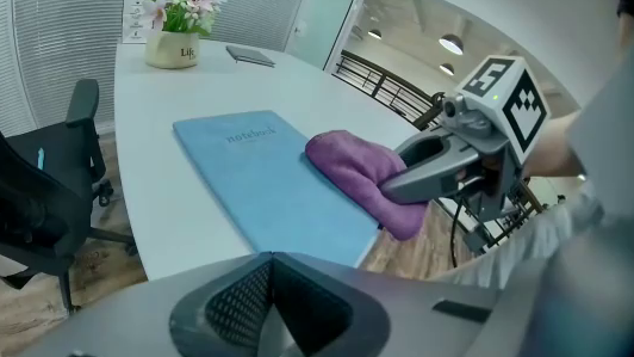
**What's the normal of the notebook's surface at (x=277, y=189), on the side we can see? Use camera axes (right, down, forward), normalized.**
(0.44, -0.66, -0.61)

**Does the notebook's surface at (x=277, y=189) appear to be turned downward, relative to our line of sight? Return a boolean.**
false

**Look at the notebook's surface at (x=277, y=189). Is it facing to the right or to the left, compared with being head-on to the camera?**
right

